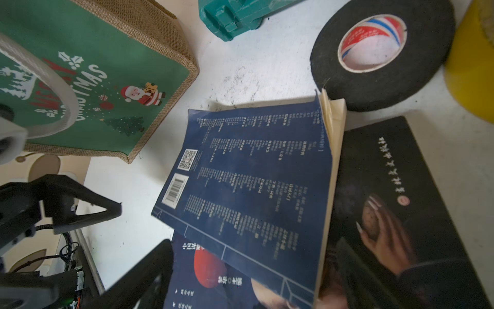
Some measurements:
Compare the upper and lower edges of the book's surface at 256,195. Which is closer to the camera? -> lower
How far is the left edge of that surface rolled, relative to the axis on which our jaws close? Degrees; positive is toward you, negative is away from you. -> -32
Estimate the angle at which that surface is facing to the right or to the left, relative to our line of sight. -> 31 deg left
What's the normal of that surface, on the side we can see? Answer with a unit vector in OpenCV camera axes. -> [-0.54, -0.39, -0.74]
